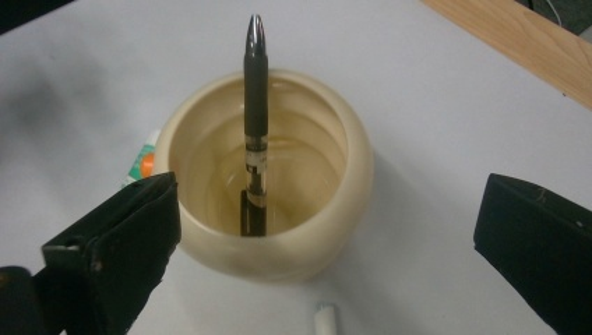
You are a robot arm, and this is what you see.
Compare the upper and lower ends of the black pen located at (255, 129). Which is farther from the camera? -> Lower
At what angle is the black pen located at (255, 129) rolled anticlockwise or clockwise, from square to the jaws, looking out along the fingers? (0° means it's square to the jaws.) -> Clockwise by 3°
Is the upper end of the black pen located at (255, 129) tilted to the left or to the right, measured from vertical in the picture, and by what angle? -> 0°
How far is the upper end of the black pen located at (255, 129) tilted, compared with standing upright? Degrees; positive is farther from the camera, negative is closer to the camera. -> 35
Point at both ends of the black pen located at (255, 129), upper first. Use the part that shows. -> (256, 14) and (255, 235)
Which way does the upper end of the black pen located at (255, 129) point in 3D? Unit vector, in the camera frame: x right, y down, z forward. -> x=0.06, y=-0.88, z=-0.47
